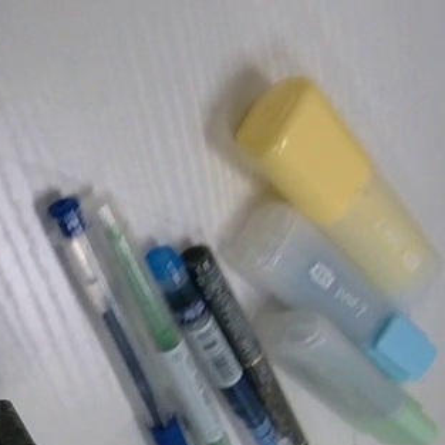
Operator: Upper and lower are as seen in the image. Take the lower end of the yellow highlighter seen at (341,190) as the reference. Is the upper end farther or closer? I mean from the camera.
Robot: closer
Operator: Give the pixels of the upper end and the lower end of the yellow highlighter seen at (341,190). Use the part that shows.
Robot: (260,96) and (427,291)
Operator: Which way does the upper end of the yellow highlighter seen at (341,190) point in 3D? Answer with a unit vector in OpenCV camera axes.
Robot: (-0.52, -0.47, -0.71)
